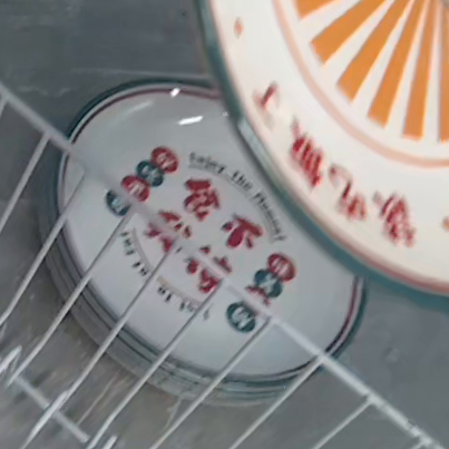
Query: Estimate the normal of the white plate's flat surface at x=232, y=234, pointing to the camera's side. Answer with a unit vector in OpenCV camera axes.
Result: (0.46, -0.53, -0.71)
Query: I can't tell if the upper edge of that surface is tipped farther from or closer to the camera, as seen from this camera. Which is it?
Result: Farther from the camera
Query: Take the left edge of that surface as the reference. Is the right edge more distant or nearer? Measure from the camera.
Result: More distant
